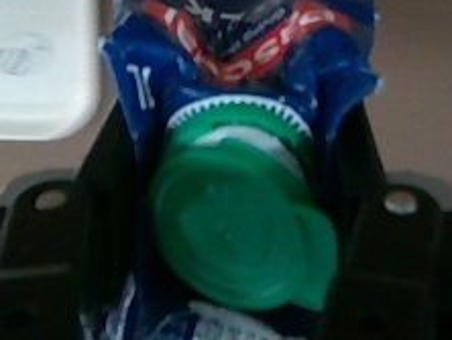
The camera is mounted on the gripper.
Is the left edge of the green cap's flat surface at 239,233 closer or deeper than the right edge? deeper
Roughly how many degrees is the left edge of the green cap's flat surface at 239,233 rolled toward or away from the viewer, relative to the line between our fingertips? away from the viewer by 6 degrees
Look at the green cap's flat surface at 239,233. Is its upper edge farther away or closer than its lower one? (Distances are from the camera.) closer
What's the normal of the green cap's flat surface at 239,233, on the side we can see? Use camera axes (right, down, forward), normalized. [-0.17, 0.46, -0.87]
